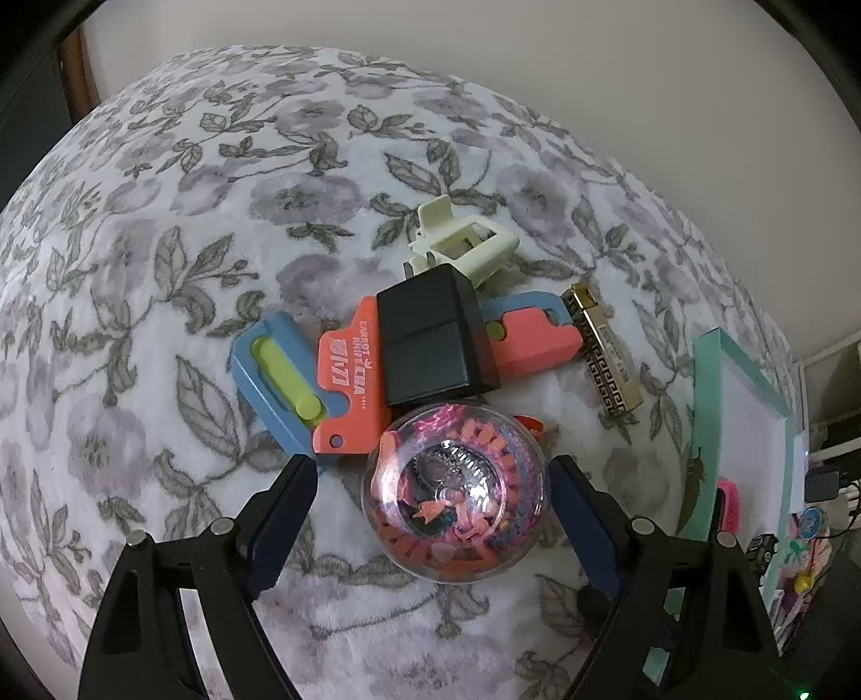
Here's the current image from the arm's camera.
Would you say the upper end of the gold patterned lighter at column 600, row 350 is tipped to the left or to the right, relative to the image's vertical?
Left
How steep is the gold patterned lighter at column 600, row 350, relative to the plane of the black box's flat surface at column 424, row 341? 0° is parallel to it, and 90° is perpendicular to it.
13 degrees
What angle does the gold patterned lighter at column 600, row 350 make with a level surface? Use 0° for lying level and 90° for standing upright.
4 degrees
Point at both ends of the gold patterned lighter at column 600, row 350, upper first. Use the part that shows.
column 571, row 285 and column 624, row 416
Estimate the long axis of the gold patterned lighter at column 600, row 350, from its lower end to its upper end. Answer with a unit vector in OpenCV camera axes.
x=-0.35, y=-0.92, z=0.20
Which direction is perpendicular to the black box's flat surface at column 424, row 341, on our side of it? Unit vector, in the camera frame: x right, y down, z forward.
x=-0.49, y=-0.23, z=-0.84
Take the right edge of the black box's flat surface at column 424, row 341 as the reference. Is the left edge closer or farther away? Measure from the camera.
Farther away
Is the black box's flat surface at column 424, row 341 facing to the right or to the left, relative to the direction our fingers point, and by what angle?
Left by 34 degrees
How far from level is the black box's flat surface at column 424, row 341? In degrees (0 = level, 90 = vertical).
42 degrees
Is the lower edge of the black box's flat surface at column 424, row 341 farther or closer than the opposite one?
Closer
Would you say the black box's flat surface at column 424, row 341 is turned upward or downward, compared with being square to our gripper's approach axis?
Up
